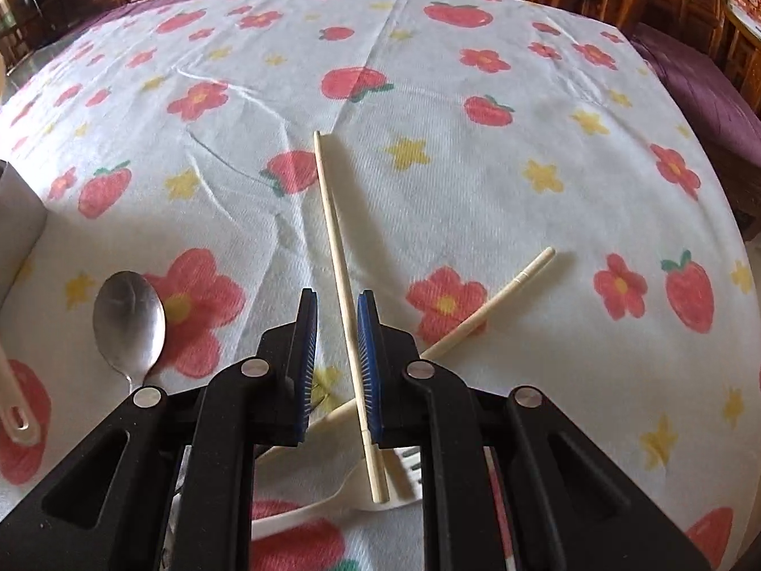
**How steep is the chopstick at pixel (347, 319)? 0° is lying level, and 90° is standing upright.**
2°.

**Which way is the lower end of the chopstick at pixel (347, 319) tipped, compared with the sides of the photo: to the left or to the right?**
Right.

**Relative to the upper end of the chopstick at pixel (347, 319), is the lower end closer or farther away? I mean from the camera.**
Closer.

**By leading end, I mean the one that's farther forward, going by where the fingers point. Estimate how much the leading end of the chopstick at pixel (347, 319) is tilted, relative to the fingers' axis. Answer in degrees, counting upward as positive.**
35

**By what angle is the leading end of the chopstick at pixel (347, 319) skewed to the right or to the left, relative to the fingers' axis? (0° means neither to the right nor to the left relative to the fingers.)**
Left by 9°.

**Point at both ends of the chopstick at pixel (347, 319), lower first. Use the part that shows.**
(378, 504) and (317, 131)

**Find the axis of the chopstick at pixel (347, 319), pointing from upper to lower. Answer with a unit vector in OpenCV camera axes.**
x=0.20, y=0.87, z=-0.45

